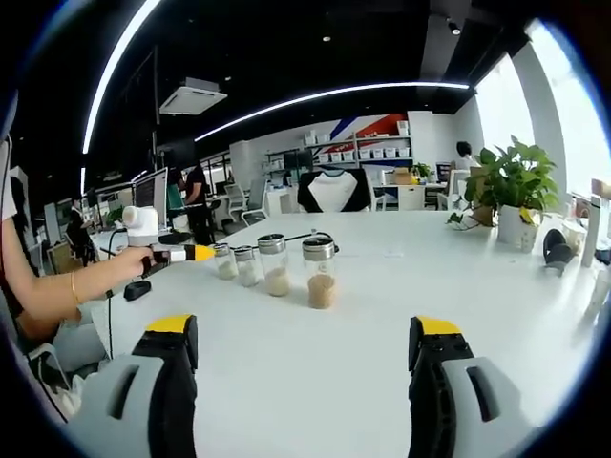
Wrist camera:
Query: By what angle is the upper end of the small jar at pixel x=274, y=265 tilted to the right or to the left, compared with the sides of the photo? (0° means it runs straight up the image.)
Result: 8° left.
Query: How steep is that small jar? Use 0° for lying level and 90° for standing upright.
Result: 87°.
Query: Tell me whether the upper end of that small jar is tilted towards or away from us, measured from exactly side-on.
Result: Towards.
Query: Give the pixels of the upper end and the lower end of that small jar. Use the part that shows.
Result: x=270, y=234 and x=279, y=296
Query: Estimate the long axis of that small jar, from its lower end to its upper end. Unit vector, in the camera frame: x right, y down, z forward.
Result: [-0.07, -0.97, -0.23]
